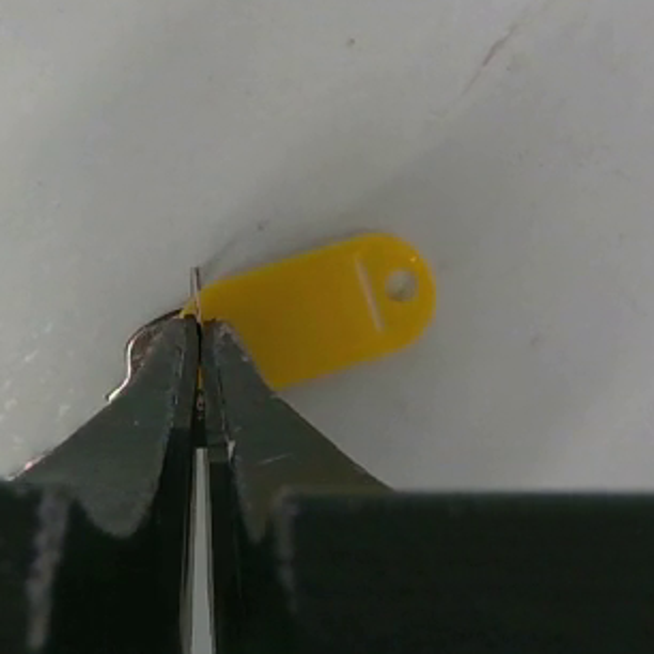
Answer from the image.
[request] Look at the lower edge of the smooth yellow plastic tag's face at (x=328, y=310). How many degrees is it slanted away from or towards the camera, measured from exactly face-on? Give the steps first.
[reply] Normal (right, down, forward): [0.18, -0.04, -0.98]
Result: 4° towards
